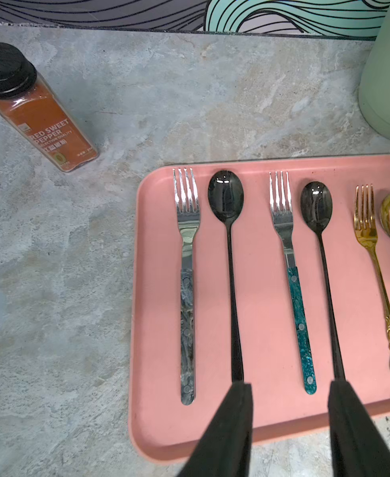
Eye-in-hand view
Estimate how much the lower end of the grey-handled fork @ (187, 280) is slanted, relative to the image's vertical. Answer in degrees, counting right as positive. -1
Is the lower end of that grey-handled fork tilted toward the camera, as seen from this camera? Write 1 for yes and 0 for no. 1
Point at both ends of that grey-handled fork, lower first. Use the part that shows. (186, 405) and (188, 168)
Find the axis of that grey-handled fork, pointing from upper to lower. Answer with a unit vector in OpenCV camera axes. [0.00, 0.93, -0.38]
